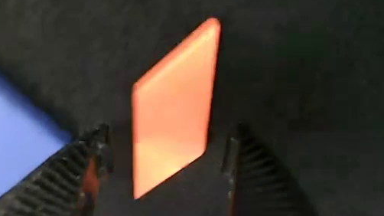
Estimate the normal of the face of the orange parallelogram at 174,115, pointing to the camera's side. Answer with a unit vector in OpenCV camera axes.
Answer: (0.10, 0.52, -0.85)
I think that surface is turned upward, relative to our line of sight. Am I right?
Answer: no
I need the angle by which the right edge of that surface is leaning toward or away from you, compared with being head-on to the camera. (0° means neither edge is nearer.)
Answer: 4° away
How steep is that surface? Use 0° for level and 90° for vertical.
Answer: 1°
